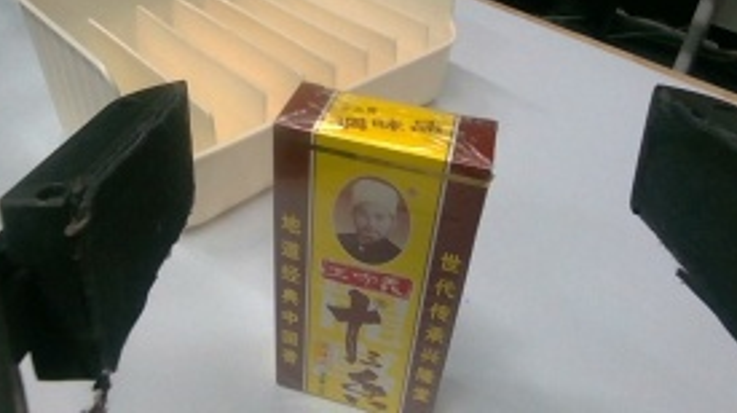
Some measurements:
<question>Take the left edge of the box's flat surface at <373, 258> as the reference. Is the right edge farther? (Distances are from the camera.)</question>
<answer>no</answer>
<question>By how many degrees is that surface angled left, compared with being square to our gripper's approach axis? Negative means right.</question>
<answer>14</answer>
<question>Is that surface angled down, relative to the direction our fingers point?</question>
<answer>yes</answer>
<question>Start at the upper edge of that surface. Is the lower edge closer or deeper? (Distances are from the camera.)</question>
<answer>deeper</answer>
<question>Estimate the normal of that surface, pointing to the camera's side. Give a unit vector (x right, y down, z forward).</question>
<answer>[-0.22, 0.66, -0.72]</answer>
